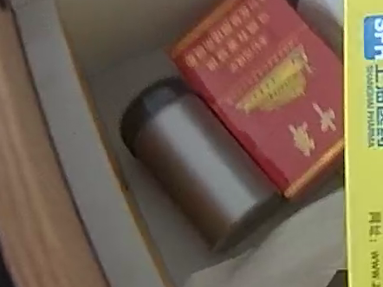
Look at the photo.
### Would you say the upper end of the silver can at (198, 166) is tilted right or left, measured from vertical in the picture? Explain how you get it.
Ends: upper (140, 92); lower (259, 238)
Result: Left.

